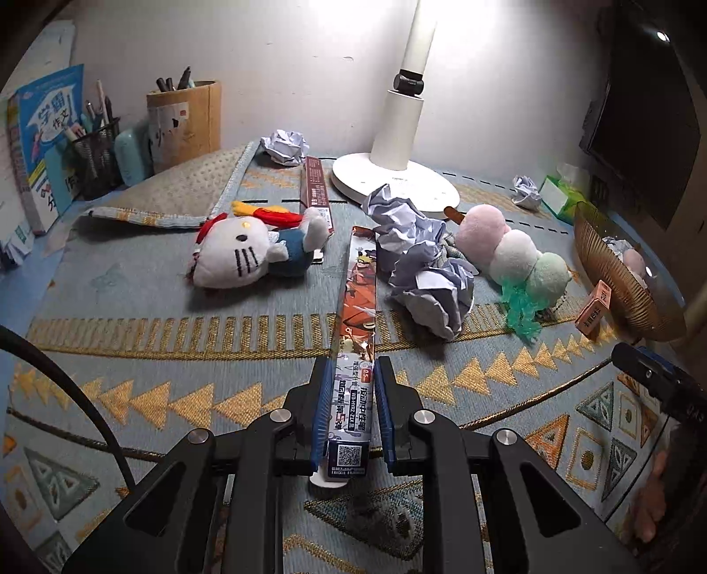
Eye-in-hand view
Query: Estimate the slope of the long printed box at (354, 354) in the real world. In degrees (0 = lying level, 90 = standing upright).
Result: 0 deg.
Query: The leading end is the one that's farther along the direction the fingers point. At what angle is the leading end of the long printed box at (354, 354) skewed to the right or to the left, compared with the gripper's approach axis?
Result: Right by 6 deg.
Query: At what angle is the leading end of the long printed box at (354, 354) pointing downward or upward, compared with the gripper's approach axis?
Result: Up by 32 deg.
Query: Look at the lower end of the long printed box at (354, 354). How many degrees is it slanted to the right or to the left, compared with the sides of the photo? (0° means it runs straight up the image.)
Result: Left by 5 deg.
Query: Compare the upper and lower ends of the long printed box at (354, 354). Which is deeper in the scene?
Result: Upper.
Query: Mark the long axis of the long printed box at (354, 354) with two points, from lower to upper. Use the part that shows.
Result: (342, 479) and (365, 227)
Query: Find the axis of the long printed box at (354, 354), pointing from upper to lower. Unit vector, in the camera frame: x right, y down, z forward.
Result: x=-0.08, y=0.71, z=-0.69
